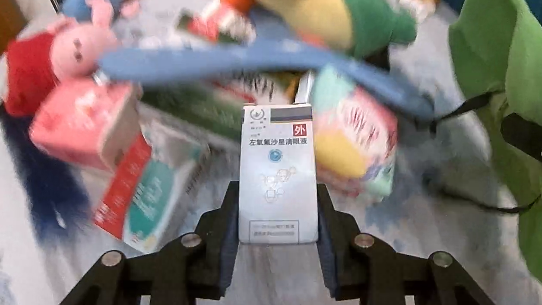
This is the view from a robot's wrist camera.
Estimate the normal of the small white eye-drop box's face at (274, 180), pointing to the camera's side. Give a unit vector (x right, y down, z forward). (-0.04, -0.37, -0.93)
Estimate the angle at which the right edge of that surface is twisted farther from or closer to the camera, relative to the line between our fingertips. 3 degrees closer to the camera
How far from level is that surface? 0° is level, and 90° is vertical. 5 degrees
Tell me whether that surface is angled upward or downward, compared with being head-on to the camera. upward
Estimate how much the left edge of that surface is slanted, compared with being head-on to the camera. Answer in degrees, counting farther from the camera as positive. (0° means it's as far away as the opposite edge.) 2
